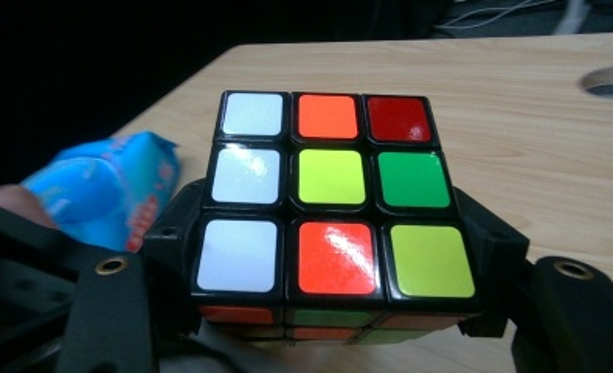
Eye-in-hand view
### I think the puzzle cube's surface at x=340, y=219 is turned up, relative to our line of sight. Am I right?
Yes.

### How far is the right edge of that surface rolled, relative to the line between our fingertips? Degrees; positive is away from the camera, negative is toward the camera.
-1

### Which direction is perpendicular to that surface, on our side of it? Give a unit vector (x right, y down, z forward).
(0.06, -0.53, -0.84)

